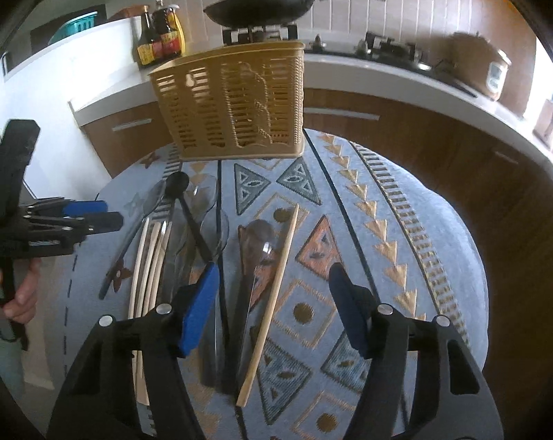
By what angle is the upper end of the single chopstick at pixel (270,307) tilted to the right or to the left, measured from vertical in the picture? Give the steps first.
Ends: upper (297,203); lower (240,407)
Result: 16 deg to the right
